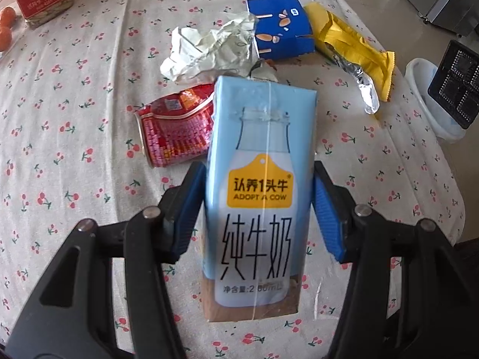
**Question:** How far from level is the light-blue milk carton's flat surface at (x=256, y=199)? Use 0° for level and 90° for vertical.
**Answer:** 17°

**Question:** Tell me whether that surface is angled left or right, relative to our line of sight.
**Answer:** right

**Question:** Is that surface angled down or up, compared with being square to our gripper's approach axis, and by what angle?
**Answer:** up by 29°

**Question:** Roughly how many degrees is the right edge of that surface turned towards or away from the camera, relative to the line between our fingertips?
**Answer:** away from the camera by 11°

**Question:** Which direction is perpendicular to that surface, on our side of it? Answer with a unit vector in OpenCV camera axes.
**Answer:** [0.14, 0.07, -0.99]

